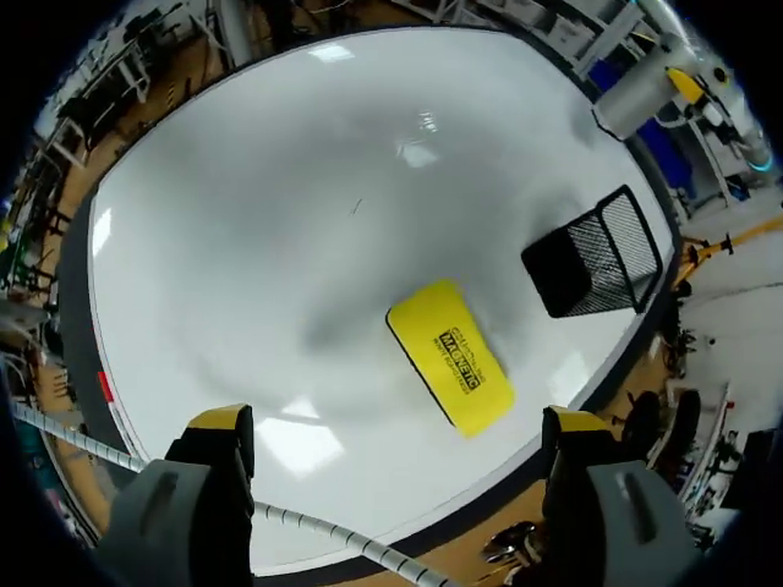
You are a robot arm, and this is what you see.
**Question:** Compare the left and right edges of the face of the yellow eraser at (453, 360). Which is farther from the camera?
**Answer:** Right.

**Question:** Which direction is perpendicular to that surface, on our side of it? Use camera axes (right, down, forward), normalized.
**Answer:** x=0.12, y=-0.16, z=-0.98

